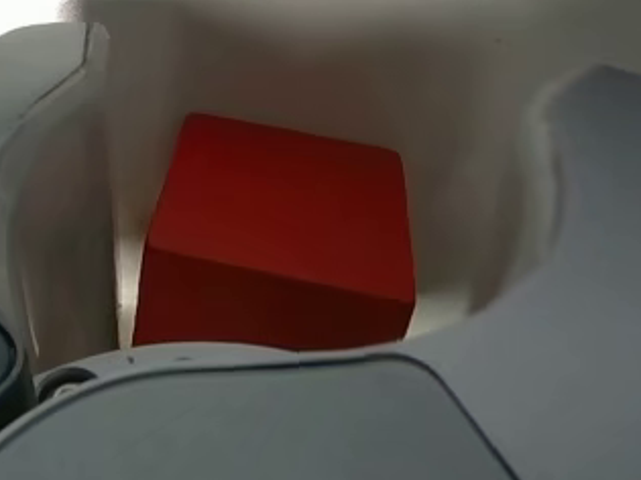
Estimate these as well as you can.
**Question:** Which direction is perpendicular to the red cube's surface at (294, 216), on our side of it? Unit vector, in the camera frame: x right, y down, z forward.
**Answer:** x=0.19, y=-0.73, z=-0.65

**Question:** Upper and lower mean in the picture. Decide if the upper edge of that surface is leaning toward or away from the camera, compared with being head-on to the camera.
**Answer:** Away from the camera.

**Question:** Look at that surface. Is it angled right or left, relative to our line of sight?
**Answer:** Right.

